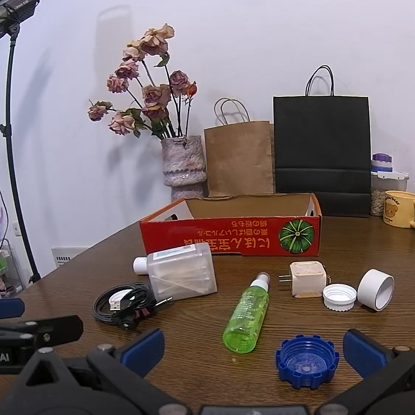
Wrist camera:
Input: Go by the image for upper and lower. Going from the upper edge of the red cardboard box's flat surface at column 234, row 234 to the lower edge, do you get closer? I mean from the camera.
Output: no
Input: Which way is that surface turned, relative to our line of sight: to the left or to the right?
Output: left
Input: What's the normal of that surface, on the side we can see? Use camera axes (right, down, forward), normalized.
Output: x=-0.29, y=0.27, z=-0.92
